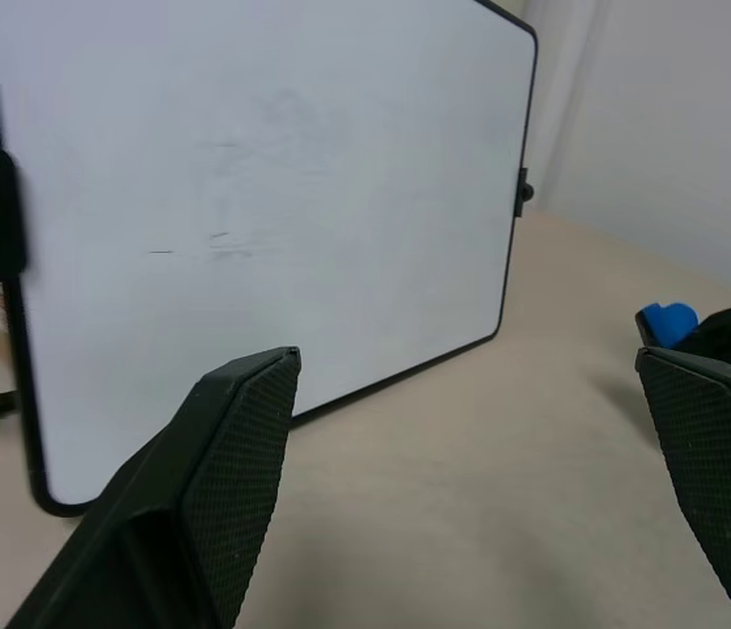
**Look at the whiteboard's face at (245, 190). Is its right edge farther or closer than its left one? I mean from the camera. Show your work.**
Normal (right, down, forward): x=0.71, y=0.25, z=-0.66
Result: farther

